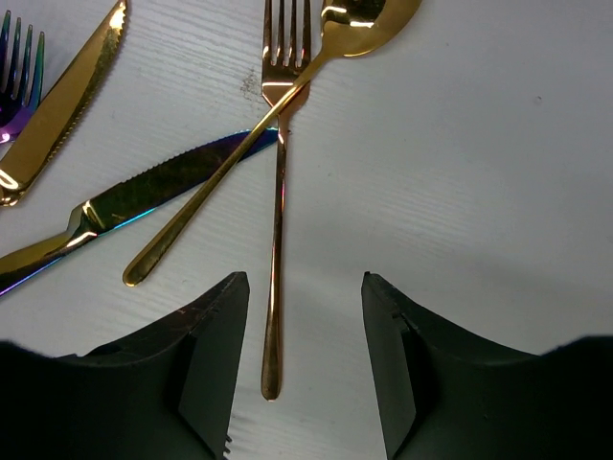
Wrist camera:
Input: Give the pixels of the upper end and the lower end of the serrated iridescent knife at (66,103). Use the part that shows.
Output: (129,2) and (3,206)
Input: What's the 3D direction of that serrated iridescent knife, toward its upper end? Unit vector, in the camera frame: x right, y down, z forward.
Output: [0.59, -0.80, -0.11]
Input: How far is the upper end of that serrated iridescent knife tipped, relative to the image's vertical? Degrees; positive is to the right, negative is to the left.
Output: 32
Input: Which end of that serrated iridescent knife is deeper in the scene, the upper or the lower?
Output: lower
